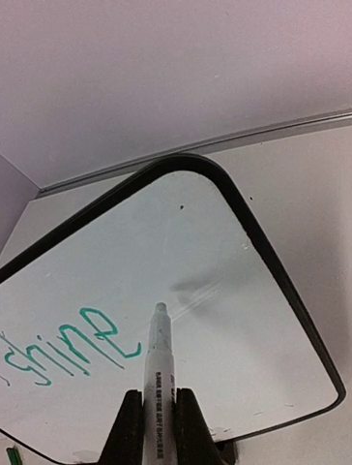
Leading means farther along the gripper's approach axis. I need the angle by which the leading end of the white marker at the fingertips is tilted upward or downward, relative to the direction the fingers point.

down by 11 deg

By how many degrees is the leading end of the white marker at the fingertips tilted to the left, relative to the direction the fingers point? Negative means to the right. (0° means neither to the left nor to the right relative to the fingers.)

-1

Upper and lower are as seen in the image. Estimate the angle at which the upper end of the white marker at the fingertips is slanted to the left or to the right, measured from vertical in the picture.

right by 1 deg

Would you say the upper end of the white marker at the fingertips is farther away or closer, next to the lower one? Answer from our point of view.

farther away

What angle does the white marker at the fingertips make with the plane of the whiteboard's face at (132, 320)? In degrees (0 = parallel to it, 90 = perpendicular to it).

75 deg

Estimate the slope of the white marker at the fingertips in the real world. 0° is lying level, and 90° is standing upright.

28 deg

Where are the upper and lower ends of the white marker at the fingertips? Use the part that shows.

(161, 303) and (157, 464)

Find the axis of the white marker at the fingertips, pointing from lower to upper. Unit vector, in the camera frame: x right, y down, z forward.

(-0.03, -0.26, 0.97)

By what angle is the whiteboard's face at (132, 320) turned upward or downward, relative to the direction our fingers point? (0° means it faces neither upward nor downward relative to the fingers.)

down by 3 deg

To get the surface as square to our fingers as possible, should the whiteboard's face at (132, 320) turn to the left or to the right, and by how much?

turn it right by 5 deg

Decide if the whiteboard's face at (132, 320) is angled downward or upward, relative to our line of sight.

down

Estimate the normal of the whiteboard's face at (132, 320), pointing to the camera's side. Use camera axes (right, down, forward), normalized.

(-0.04, 0.48, -0.87)

